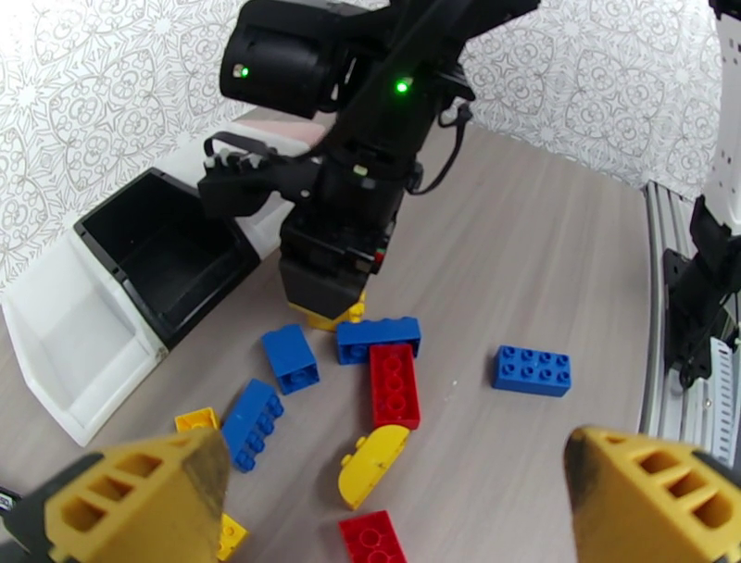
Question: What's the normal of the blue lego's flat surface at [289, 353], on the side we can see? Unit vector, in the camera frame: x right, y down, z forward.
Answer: (-0.03, -0.66, -0.75)

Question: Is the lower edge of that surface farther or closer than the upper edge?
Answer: Closer

